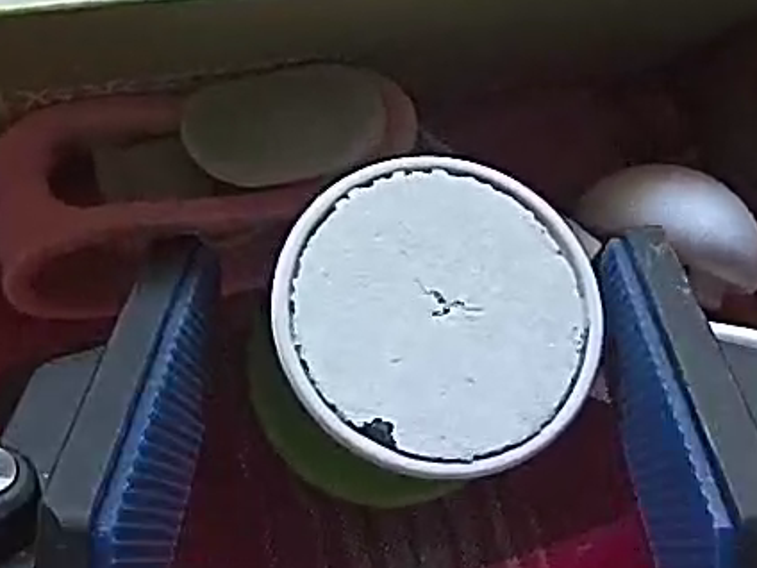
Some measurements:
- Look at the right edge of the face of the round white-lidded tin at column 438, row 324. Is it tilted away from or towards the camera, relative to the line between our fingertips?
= Away from the camera
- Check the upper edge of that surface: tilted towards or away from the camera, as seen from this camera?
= Away from the camera
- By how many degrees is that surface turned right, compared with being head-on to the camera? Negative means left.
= 14
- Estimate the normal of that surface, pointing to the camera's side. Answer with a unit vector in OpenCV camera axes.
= x=0.19, y=-0.31, z=-0.93
